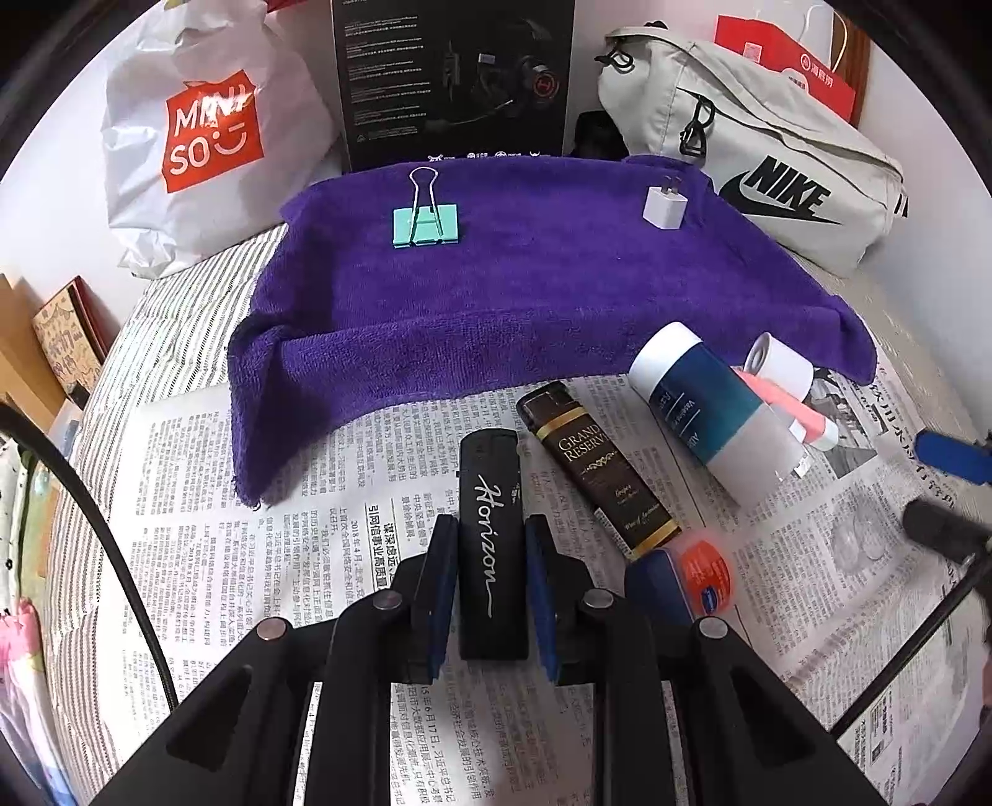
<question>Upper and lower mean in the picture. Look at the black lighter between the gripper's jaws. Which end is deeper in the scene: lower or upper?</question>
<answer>The upper end</answer>
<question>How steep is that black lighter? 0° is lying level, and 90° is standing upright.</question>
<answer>1 deg</answer>
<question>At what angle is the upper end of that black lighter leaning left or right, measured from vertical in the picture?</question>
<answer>Left by 1 deg</answer>
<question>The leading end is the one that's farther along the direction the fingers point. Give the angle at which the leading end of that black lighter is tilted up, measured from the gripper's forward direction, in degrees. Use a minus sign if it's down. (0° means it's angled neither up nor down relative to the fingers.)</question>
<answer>44</answer>
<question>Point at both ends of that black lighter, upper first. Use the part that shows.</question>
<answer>(489, 428) and (493, 660)</answer>
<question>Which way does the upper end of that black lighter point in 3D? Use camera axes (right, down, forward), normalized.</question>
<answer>(-0.03, -0.82, 0.57)</answer>
